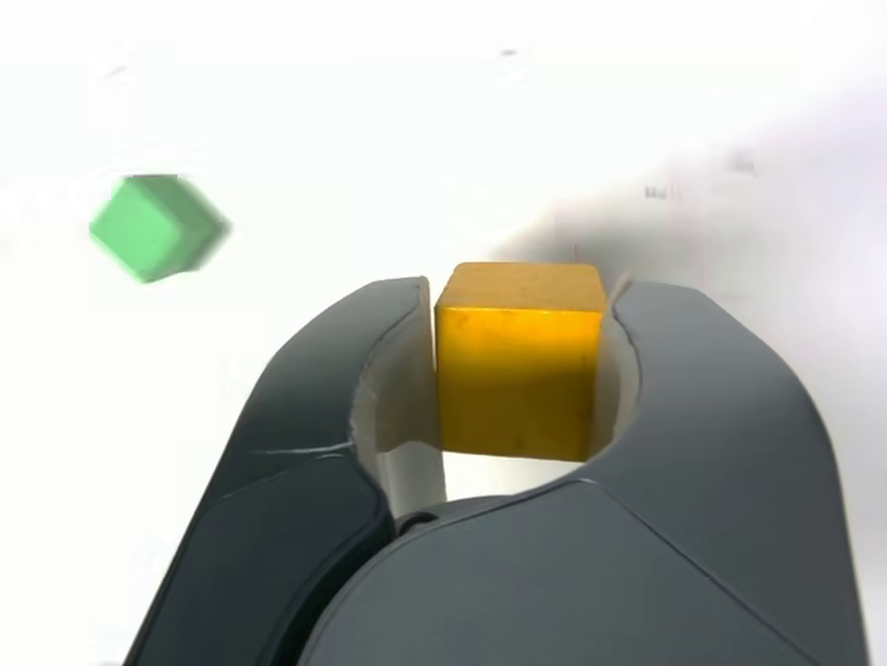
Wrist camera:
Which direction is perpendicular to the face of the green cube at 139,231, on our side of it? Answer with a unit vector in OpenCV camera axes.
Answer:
x=-0.09, y=0.26, z=-0.96
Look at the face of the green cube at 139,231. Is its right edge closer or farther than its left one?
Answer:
Closer
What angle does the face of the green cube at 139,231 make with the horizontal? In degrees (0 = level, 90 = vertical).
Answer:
3 degrees
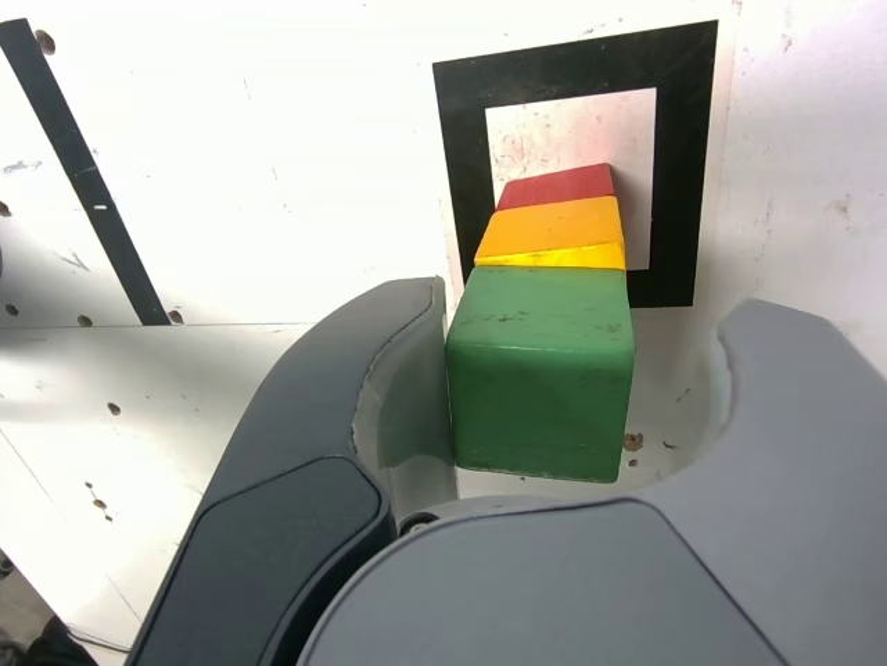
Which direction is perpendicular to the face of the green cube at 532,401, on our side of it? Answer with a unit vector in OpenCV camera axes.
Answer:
x=-0.26, y=0.44, z=-0.86
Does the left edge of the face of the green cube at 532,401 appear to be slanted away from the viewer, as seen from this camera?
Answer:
Yes
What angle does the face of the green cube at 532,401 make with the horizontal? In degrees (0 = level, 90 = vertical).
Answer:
6 degrees
